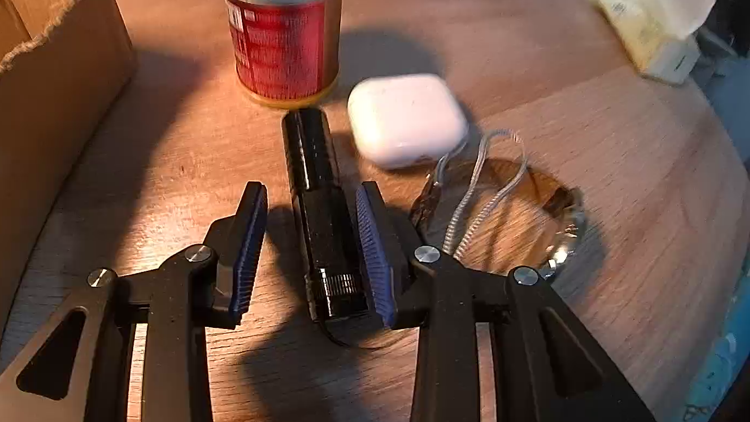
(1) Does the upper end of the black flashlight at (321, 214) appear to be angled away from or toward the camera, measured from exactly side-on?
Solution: Away
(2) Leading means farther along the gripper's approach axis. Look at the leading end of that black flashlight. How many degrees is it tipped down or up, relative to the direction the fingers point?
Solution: Up by 34°
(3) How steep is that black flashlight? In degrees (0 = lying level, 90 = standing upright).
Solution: 0°
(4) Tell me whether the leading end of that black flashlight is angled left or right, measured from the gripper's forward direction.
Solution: Left
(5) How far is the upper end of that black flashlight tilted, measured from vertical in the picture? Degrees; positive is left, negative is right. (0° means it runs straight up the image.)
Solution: 10
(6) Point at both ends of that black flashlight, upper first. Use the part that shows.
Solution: (302, 108) and (340, 318)
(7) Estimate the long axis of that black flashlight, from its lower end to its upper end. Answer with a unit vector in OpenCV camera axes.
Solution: [-0.25, -0.91, 0.33]
